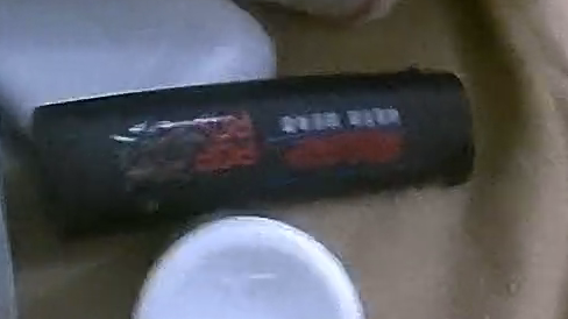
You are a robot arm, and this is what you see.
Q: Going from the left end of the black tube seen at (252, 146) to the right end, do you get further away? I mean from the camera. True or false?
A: True.
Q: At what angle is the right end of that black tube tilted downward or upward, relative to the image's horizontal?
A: Upward by 7°.
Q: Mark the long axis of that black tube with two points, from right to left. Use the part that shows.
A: (476, 126) and (24, 181)
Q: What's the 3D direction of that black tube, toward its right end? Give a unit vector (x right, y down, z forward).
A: x=0.90, y=-0.14, z=0.42
